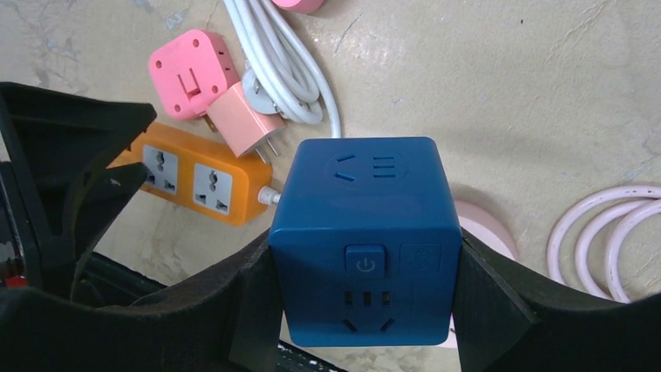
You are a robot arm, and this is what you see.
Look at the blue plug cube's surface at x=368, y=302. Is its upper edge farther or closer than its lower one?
closer
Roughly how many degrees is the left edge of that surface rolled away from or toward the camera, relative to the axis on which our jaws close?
0 degrees
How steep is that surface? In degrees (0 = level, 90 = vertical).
20 degrees
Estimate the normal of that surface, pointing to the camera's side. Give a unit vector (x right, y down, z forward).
x=-0.11, y=0.49, z=-0.87
